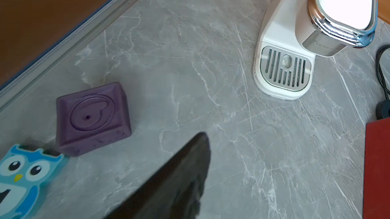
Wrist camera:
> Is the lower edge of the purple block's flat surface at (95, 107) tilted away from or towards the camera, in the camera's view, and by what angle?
Towards the camera by 16 degrees
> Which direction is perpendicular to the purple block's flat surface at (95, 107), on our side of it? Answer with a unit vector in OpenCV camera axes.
[0.08, -0.24, -0.97]
